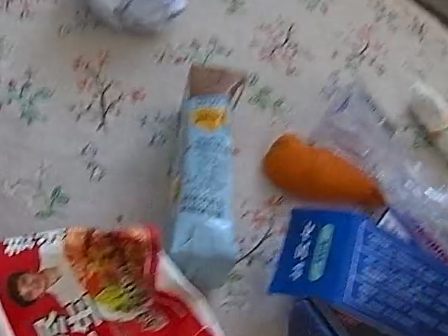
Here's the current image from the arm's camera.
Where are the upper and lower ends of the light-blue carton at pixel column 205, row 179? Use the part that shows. column 207, row 65 and column 198, row 293
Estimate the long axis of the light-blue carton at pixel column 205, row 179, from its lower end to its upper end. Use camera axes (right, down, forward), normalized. x=0.01, y=-0.88, z=0.48
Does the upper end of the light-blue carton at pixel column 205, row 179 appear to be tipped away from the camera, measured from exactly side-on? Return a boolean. True
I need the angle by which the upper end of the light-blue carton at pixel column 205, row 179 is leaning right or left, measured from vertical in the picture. Right by 2 degrees
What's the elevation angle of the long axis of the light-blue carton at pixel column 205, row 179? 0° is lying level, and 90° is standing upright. 1 degree
